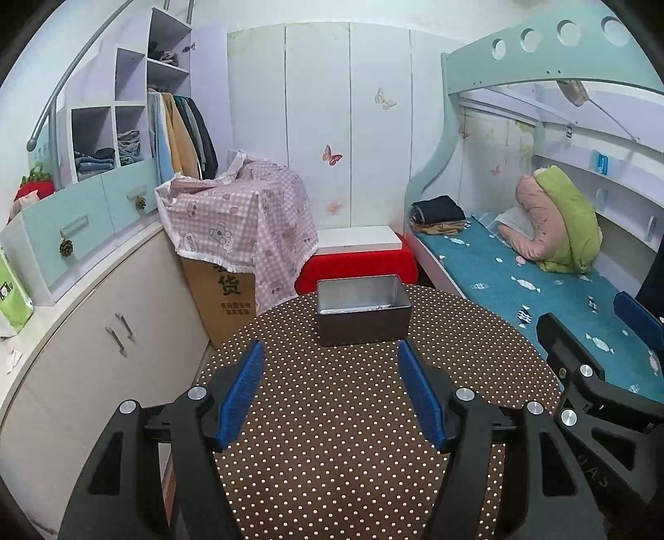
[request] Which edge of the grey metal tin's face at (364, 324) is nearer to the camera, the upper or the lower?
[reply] the upper edge
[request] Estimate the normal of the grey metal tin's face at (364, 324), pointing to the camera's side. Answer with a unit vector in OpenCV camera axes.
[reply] x=0.05, y=0.48, z=-0.87
